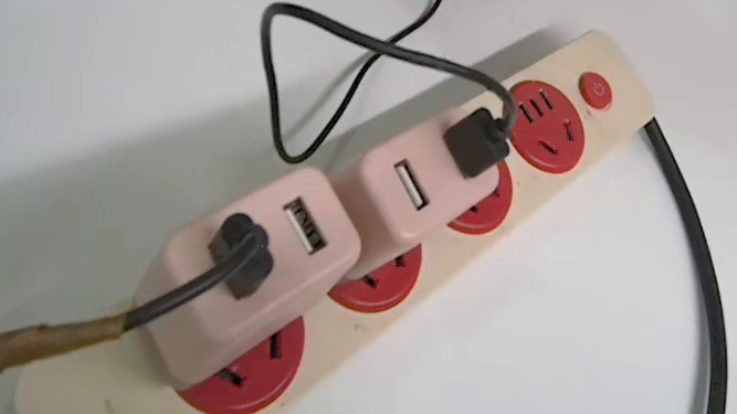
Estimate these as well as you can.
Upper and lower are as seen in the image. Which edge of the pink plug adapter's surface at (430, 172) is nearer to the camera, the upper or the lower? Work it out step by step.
Normal (right, down, forward): (0.40, -0.26, -0.88)
Result: the lower edge
